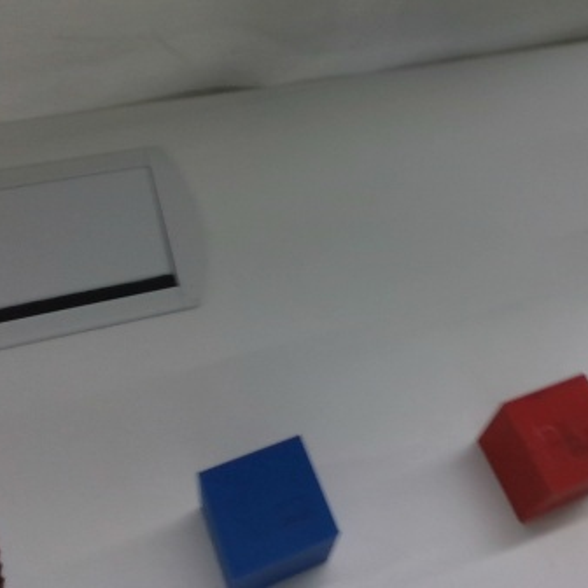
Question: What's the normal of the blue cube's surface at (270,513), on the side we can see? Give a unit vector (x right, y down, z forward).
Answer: x=-0.02, y=-0.41, z=-0.91

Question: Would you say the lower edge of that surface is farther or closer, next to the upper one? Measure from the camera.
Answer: closer

